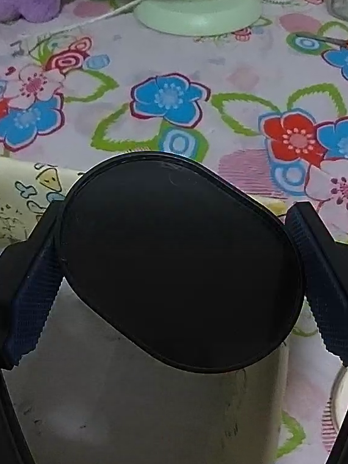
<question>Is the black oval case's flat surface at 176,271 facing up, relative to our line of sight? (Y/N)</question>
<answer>Y</answer>
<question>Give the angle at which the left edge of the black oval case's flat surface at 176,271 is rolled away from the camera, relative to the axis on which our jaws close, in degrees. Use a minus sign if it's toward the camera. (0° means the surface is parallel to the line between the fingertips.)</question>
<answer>-2</answer>
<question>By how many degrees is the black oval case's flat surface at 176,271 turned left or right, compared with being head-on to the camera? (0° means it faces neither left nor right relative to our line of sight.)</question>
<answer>right by 2°</answer>
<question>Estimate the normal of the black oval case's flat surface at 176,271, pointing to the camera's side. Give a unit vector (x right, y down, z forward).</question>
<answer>x=0.03, y=-0.28, z=-0.96</answer>
